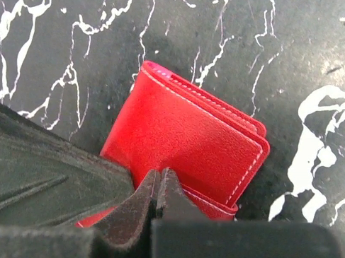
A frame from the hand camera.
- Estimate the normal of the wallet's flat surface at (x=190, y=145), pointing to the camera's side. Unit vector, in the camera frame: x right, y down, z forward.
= x=-0.41, y=0.15, z=-0.90
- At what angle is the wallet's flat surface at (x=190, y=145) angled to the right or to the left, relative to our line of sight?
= left by 22 deg
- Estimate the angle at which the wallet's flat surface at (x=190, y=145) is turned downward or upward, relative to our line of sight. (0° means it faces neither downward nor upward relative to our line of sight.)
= down by 12 deg
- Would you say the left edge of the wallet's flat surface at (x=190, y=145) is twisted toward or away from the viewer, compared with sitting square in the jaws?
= away
